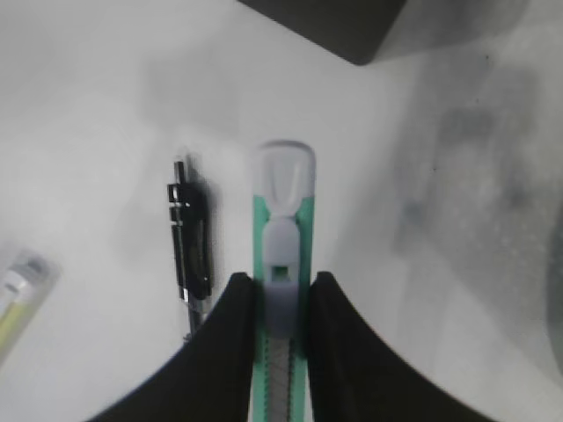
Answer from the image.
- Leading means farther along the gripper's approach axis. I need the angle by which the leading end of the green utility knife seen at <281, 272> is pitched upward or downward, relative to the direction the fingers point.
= 70 degrees upward
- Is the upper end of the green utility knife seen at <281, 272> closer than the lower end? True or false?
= true
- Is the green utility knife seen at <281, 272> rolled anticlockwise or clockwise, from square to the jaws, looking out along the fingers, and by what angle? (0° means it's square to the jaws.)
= 0 degrees
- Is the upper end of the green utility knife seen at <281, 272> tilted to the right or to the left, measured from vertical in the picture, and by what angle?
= 0 degrees
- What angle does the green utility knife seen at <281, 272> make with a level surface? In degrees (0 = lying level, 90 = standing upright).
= 3 degrees
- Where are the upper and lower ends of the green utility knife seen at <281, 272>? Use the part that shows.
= <281, 141> and <281, 421>
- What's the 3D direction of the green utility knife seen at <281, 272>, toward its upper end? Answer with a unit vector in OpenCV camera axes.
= (0.00, -0.99, -0.12)
